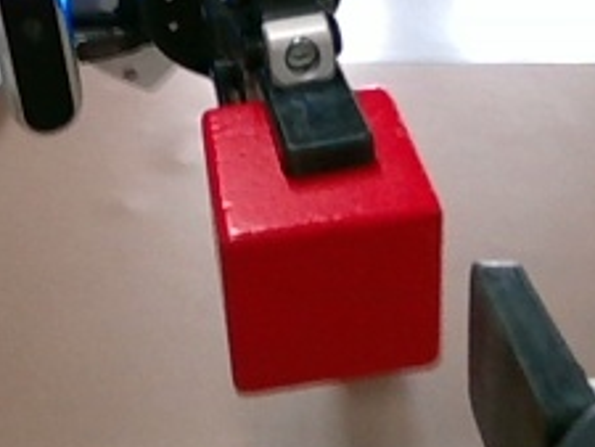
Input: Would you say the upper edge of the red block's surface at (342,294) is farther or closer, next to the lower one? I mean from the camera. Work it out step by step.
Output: Normal (right, down, forward): x=0.13, y=0.54, z=-0.83
Result: Closer
